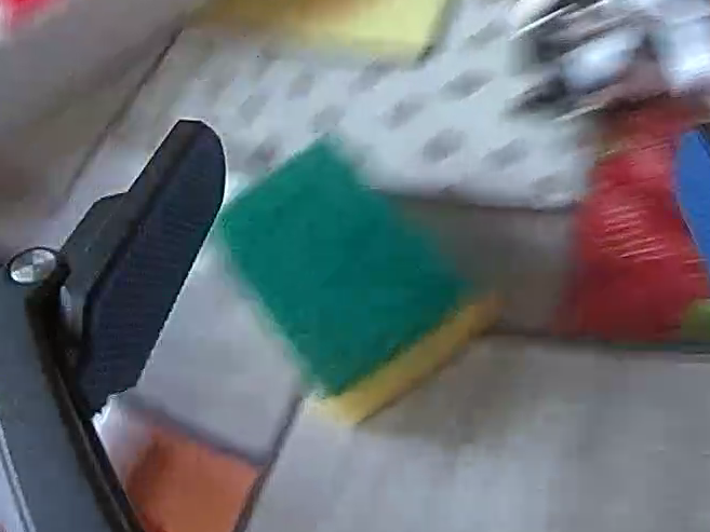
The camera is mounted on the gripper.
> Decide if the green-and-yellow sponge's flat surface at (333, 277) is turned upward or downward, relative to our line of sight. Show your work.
Normal (right, down, forward): x=-0.24, y=-0.40, z=-0.88
Result: upward
